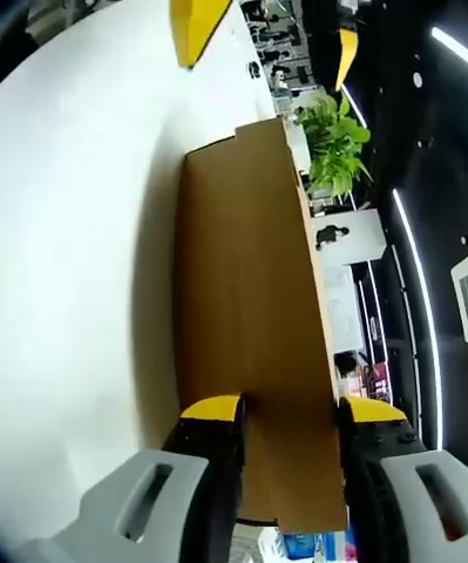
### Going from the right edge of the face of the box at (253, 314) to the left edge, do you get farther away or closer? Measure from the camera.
Farther away.

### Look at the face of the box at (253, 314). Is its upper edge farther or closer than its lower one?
Farther.

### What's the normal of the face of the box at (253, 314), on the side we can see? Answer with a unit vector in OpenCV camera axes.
(-0.46, -0.26, -0.85)

